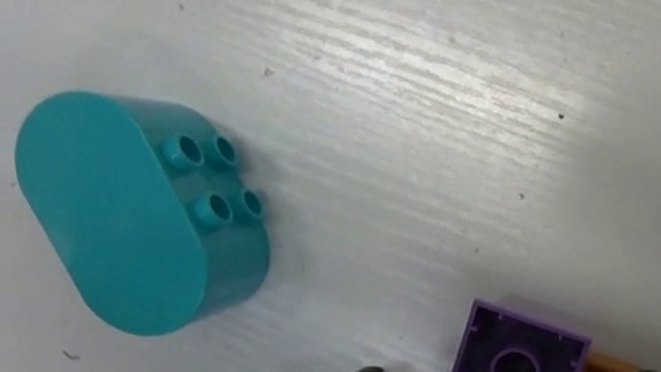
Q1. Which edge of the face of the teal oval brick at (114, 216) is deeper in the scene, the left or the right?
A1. the left edge

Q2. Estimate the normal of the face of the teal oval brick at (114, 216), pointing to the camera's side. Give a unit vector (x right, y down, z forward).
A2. [-0.39, 0.05, -0.92]

